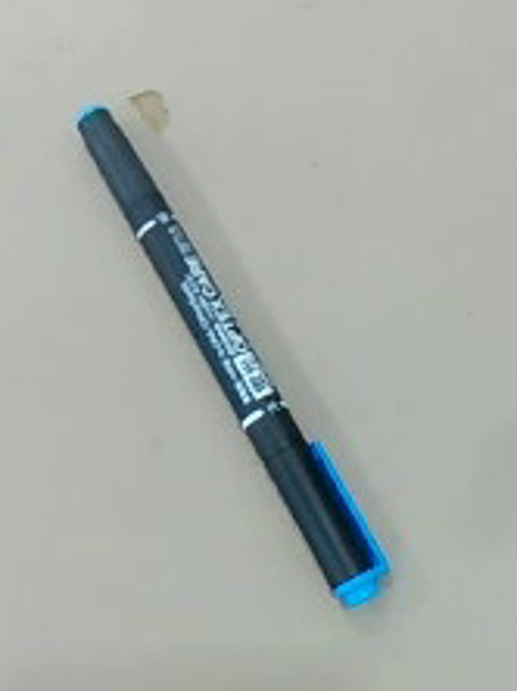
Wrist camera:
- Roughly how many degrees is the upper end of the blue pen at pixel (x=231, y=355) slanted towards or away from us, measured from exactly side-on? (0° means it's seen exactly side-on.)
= Away from us by 16 deg
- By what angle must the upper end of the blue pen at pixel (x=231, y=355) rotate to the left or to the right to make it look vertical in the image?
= Turn it to the right by 31 deg
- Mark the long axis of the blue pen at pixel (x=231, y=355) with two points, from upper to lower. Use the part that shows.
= (x=84, y=112) and (x=374, y=599)
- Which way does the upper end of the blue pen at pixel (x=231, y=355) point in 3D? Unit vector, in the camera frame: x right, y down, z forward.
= [-0.50, -0.83, 0.25]
